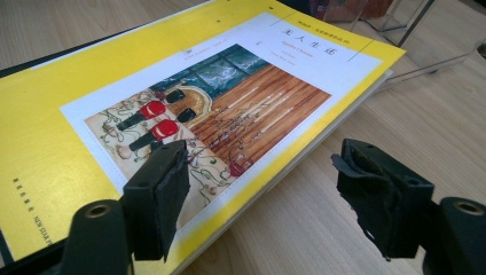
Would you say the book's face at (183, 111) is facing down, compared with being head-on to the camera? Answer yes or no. No
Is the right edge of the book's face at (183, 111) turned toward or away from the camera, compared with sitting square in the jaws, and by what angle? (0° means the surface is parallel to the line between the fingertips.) Away from the camera by 1°
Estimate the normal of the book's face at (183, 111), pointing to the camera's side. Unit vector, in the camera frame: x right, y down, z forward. x=0.03, y=-0.56, z=-0.83
